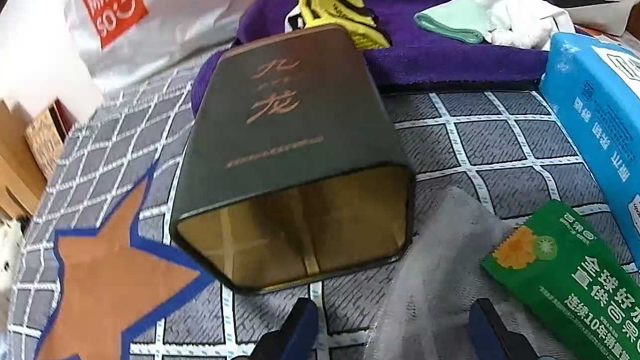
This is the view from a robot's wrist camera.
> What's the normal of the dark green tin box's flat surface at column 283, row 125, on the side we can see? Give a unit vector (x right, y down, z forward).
[-0.21, -0.64, -0.74]
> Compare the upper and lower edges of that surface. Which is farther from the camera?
upper
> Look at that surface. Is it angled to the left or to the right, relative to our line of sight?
left
